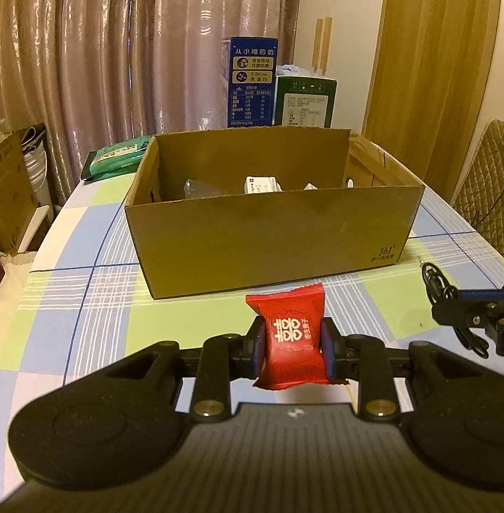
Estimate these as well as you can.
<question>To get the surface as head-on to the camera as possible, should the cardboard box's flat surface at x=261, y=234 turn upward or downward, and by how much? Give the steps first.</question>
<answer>Normal (right, down, forward): (0.18, 0.66, -0.73)
Result: Turn it upward by 38°.</answer>
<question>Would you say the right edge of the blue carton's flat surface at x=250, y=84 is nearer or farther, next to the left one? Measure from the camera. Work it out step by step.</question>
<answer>Normal (right, down, forward): (0.19, 0.65, -0.74)
Result: Farther.</answer>
